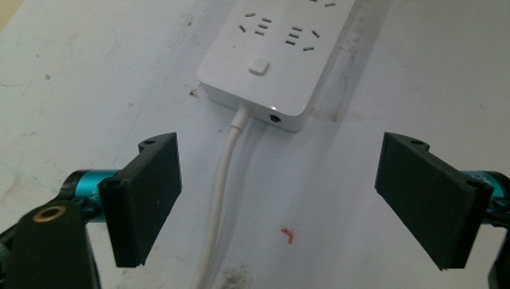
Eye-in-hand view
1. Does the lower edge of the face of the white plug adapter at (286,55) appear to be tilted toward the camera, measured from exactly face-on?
yep
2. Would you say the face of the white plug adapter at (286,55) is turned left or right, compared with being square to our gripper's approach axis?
left
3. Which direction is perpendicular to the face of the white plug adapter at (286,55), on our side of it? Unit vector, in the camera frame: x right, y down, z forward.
[-0.13, -0.30, -0.94]
